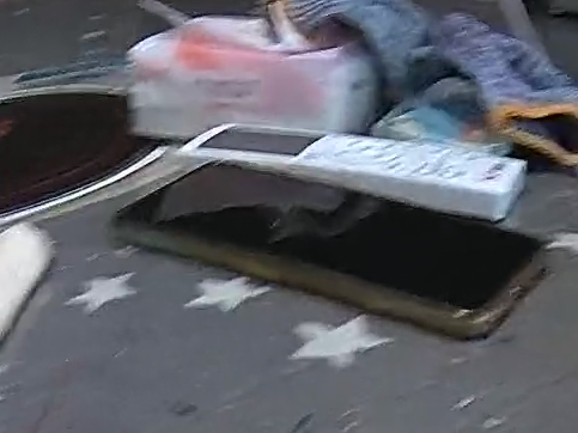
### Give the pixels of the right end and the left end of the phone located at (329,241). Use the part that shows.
(534,303) and (122,190)

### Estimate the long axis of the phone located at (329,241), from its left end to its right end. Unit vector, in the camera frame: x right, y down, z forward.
[0.83, 0.23, -0.51]

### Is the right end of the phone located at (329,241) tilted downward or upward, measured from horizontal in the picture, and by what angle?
15° downward

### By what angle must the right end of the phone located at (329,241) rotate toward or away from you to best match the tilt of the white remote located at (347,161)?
Turn it 4° away from me

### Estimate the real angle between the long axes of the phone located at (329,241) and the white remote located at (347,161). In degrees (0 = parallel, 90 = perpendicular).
5°

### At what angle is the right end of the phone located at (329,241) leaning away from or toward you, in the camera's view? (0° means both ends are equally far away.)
30° toward me

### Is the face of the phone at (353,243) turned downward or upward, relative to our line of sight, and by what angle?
62° upward

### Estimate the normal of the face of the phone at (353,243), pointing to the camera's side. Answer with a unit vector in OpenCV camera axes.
[-0.03, -0.90, -0.44]

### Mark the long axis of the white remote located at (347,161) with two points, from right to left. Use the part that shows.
(521,195) and (171,137)

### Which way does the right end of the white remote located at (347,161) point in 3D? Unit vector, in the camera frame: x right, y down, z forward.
[0.88, 0.17, -0.45]

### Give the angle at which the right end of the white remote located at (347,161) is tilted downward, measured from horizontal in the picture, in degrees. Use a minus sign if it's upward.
9

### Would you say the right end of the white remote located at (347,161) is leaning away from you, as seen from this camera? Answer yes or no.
No

